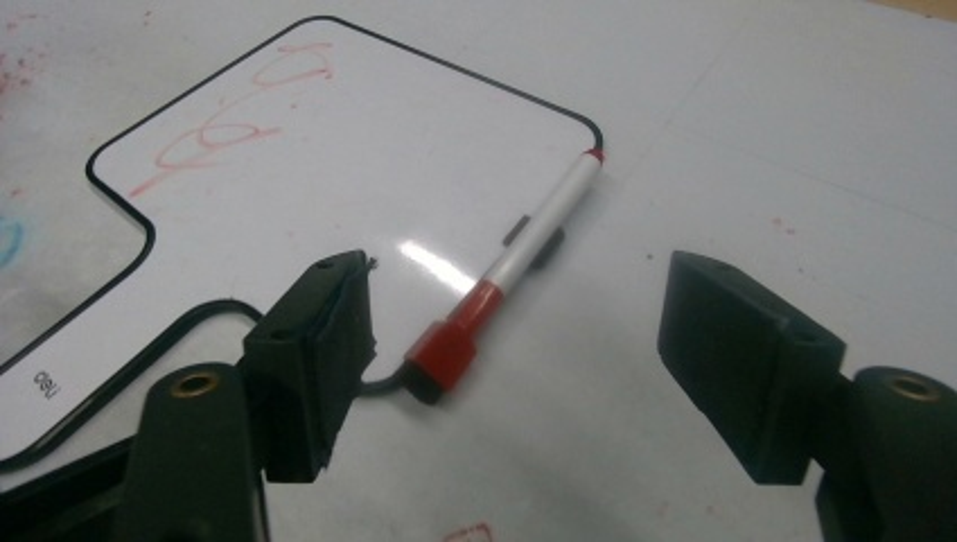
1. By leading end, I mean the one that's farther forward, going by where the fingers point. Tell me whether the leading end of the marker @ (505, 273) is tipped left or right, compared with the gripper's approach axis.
right
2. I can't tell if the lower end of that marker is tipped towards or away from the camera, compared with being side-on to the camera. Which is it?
towards the camera
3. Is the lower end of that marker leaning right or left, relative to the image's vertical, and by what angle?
left by 38°
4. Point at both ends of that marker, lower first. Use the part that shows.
(411, 392) and (600, 151)
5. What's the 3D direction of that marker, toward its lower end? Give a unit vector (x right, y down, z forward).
x=-0.56, y=0.69, z=-0.46
